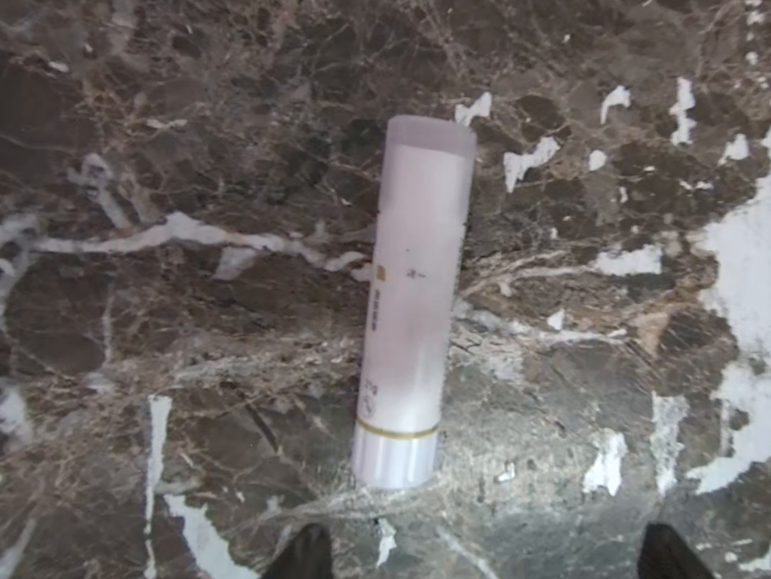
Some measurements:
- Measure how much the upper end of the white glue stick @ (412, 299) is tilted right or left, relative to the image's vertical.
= Right by 6°.
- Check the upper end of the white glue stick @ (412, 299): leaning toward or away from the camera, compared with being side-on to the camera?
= Toward.
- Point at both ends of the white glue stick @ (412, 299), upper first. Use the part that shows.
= (431, 117) and (392, 490)
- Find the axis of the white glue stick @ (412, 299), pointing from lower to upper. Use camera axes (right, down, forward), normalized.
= (0.10, -0.98, -0.18)
